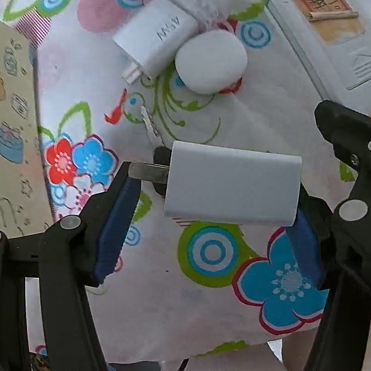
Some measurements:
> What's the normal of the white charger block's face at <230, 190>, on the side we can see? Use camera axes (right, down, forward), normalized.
[-0.03, 0.10, -0.99]
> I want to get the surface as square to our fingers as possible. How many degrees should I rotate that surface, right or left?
turn it left by 2°
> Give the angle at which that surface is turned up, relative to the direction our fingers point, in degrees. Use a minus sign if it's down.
28
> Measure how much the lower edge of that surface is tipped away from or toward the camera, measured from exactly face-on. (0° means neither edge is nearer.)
away from the camera by 7°
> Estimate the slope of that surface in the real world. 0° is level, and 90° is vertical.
8°
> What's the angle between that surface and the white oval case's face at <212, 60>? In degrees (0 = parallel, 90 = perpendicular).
6°
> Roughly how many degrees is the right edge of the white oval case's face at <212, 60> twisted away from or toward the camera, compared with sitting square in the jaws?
toward the camera by 3°
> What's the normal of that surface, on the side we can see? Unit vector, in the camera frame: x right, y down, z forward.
[-0.10, 0.04, -0.99]
